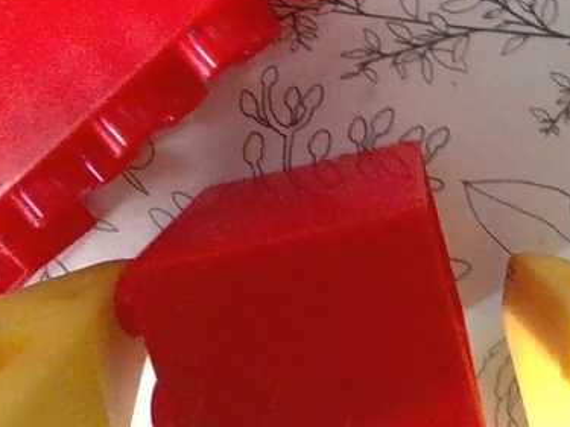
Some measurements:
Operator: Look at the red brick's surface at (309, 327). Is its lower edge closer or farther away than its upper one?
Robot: Farther away
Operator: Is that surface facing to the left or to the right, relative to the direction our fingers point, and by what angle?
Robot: 6° left
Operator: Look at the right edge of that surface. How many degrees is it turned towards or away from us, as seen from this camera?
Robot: 7° towards
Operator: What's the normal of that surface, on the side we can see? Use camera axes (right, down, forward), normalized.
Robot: [-0.15, 0.36, -0.92]
